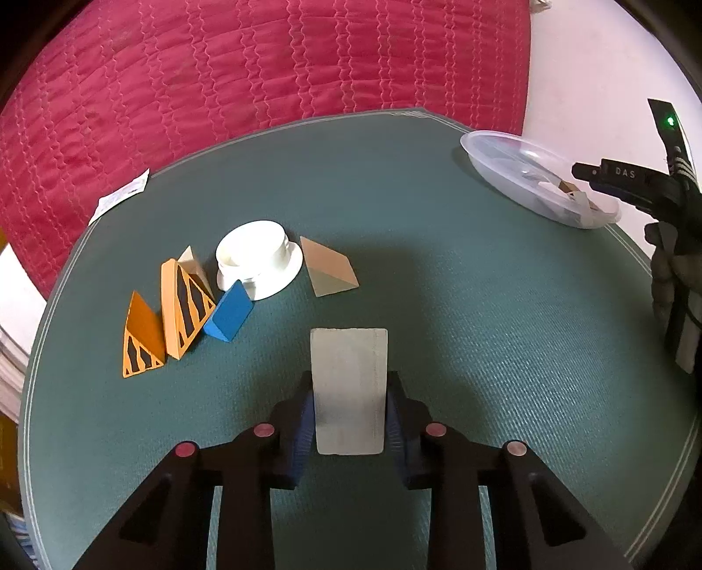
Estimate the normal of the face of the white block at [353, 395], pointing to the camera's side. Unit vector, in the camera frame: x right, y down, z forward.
[-0.01, -0.04, -1.00]
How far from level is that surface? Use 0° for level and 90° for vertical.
40 deg
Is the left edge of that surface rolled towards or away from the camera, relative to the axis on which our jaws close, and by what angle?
away from the camera by 1 deg
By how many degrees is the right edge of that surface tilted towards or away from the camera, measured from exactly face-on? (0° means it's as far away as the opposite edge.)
0 deg
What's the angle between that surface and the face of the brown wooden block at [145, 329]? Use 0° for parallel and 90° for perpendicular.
81 deg
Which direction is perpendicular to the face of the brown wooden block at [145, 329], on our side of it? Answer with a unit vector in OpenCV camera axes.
[0.95, -0.29, 0.15]
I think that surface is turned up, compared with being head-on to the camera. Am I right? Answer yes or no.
yes
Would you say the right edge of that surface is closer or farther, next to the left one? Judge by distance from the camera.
farther
